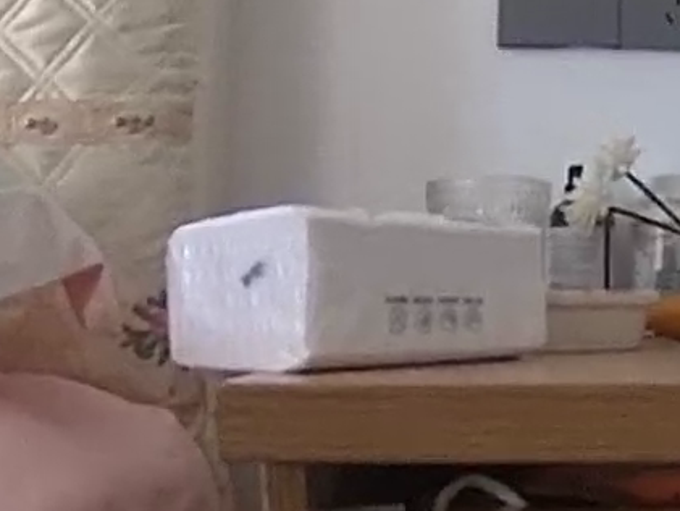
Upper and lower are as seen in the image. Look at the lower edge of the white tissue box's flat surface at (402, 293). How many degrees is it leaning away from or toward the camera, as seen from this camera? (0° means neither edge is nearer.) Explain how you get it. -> Normal (right, down, forward): (0.67, -0.05, -0.74)
Result: 2° toward the camera.
